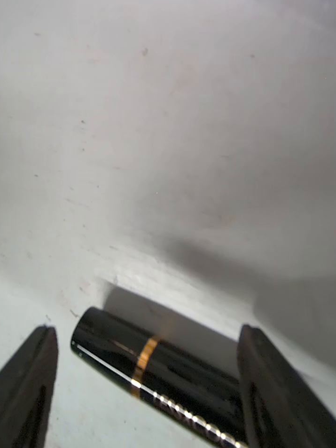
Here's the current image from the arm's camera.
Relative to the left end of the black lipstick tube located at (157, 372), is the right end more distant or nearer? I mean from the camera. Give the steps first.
Ends: right (251, 429); left (77, 323)
Axis, left to right (right, down, forward): [0.88, 0.27, -0.39]
Result: Nearer

